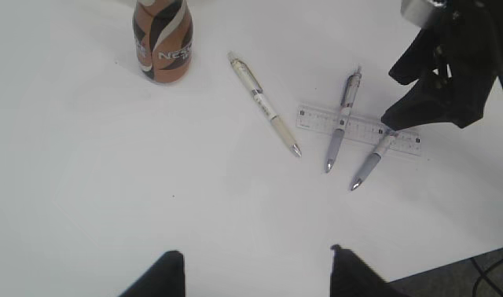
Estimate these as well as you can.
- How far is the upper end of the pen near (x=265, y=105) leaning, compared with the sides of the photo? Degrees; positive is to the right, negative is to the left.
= -34
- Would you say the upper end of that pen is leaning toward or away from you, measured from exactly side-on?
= Away.
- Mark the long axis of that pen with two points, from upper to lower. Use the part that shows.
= (x=229, y=52) and (x=300, y=156)
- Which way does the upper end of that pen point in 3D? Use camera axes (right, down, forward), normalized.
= [-0.55, -0.82, 0.15]
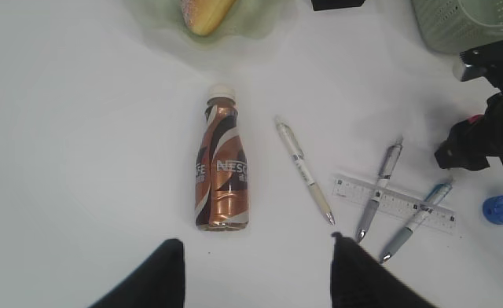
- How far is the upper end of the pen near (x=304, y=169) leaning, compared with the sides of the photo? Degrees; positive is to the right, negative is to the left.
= -27
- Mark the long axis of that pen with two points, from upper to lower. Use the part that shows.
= (x=276, y=116) and (x=333, y=224)
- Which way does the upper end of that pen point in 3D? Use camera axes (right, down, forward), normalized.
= [-0.44, -0.88, 0.15]
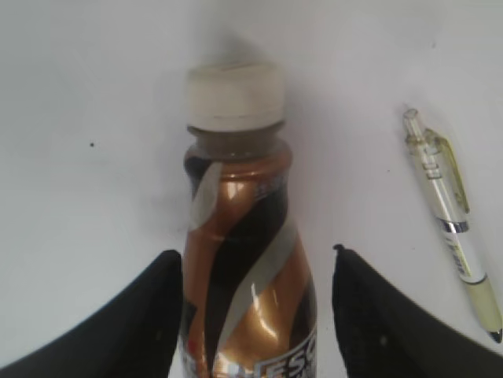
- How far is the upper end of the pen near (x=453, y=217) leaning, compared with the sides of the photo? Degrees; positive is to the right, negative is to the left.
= -19
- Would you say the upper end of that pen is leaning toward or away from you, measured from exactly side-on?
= Toward.
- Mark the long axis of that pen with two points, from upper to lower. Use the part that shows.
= (x=415, y=107) and (x=495, y=343)
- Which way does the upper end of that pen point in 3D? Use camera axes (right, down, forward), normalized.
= [-0.46, -0.79, -0.41]
